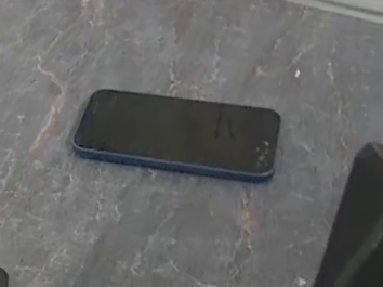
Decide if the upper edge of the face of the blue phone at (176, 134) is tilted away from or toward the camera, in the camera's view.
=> away
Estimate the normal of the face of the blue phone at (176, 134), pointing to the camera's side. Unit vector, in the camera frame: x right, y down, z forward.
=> (0.02, -0.75, -0.66)
